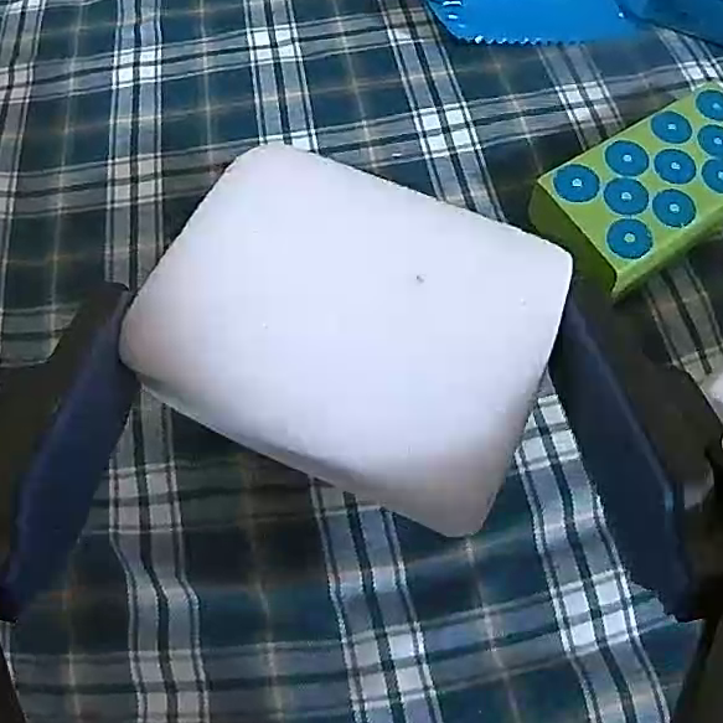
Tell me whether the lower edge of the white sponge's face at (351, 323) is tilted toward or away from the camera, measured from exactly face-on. toward
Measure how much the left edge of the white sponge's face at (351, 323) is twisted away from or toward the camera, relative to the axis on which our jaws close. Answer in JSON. {"direction": "away", "degrees": 3}
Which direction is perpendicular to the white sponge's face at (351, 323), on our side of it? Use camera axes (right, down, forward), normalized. (-0.03, -0.36, -0.93)
